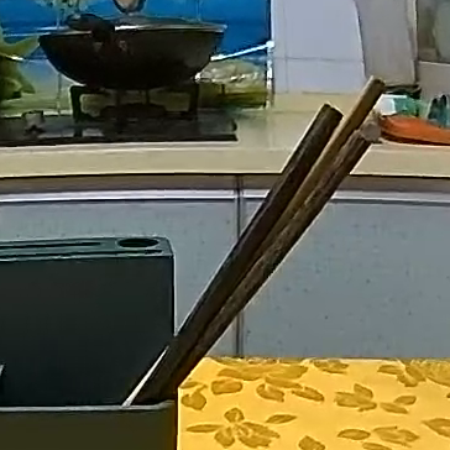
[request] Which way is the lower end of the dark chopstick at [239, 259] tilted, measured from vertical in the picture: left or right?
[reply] left
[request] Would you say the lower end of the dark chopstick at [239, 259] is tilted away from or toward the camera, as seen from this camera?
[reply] away from the camera
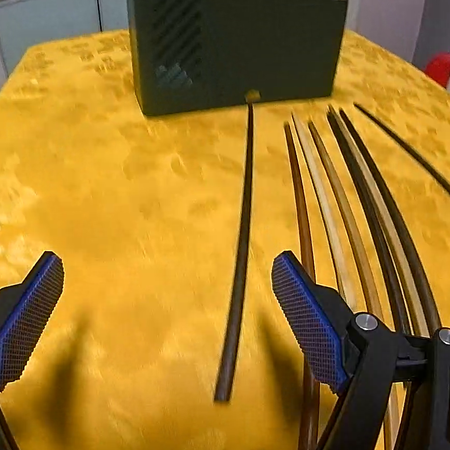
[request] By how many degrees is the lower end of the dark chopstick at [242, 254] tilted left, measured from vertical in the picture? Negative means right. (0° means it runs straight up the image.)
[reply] 6
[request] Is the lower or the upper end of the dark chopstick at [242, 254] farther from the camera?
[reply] the upper end
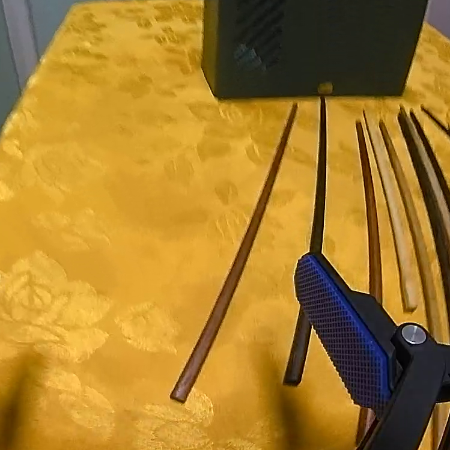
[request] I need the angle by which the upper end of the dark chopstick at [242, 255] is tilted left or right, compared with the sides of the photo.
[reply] right by 22°
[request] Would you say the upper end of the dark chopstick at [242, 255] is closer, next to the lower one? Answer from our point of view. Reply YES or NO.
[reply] NO
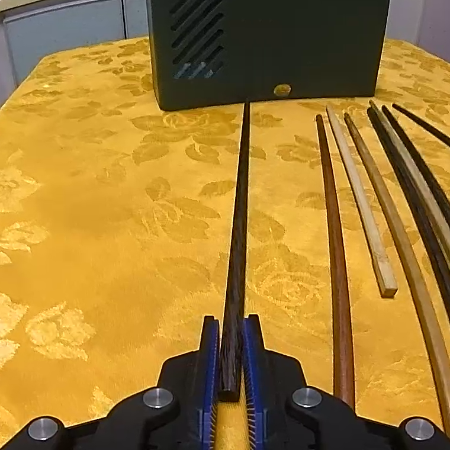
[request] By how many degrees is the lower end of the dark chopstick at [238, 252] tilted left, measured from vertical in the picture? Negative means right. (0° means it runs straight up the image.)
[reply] 4
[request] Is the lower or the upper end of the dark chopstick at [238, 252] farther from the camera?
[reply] the upper end
